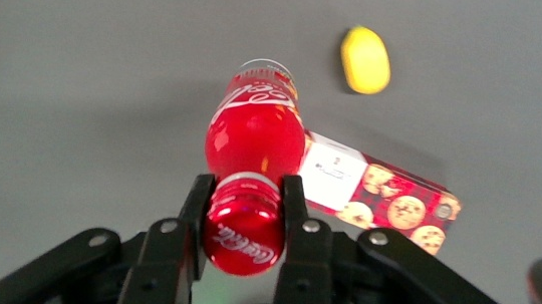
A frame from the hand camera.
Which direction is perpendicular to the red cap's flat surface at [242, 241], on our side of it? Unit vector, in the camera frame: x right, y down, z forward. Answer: [0.13, 0.37, -0.92]
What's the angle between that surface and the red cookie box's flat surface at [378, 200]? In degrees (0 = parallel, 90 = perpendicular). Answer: 5 deg
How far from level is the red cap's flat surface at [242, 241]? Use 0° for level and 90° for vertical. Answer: 4 deg
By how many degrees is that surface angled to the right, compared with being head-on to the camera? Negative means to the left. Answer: 5
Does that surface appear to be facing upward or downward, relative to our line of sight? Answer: Down
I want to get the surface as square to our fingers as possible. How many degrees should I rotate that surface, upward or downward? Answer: Turn it up by 2 deg
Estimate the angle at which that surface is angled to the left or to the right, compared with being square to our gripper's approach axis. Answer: Right by 8 deg
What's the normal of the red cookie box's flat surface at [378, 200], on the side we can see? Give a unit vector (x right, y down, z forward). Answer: [0.05, 0.38, -0.92]
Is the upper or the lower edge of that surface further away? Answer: Lower
